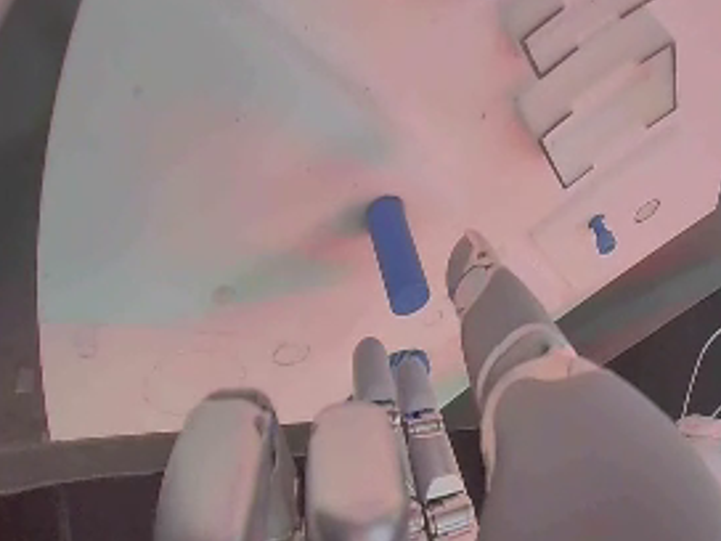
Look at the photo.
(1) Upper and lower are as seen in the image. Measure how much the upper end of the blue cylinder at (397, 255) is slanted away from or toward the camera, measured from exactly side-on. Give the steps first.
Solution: Ends: upper (380, 197); lower (415, 311)
Axis, lower to upper (right, down, forward): [-0.24, -0.75, 0.62]
Result: Away from the camera by 39 degrees.
